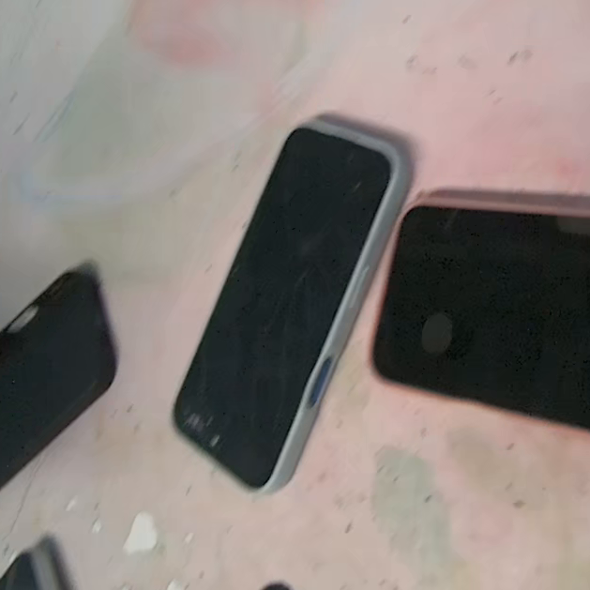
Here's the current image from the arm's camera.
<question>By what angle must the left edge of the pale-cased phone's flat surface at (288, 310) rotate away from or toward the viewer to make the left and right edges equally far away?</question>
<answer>turn it 43 deg toward the viewer</answer>
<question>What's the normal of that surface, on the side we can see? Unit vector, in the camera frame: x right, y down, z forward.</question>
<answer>x=-0.67, y=-0.19, z=-0.72</answer>
